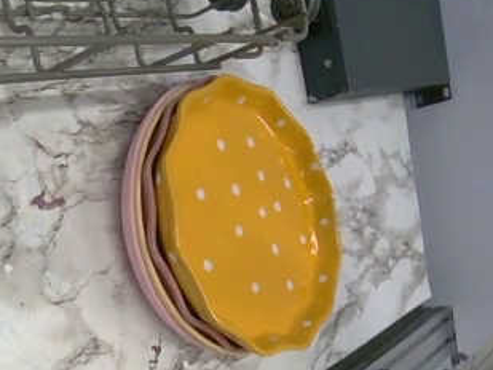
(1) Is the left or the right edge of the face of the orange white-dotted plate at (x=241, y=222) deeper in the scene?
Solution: right
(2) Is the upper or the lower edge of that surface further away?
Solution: upper
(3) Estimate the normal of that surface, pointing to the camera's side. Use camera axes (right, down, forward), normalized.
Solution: x=0.78, y=-0.25, z=-0.57
